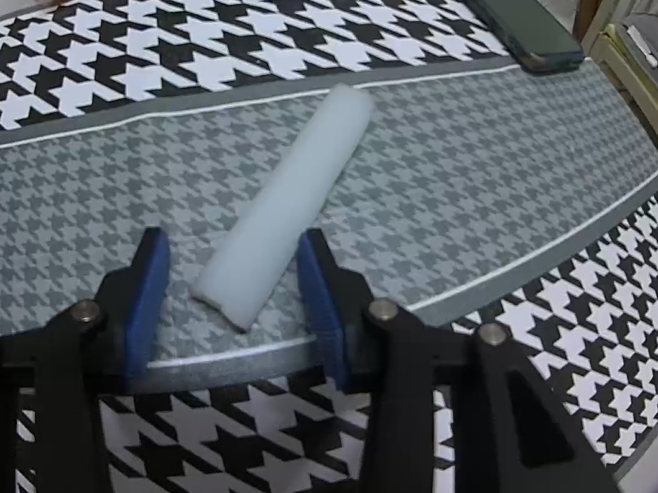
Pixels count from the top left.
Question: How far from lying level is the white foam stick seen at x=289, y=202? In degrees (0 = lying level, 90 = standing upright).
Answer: 1 deg

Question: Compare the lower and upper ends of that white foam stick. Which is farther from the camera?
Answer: upper

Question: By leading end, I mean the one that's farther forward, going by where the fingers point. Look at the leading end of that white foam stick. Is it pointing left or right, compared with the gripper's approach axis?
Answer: right

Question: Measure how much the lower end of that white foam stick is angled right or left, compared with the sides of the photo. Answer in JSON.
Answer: {"direction": "left", "degrees": 33}

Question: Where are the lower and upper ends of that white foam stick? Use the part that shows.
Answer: x=214, y=312 and x=359, y=87

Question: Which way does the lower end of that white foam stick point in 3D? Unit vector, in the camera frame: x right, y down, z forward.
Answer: [-0.44, 0.80, -0.40]

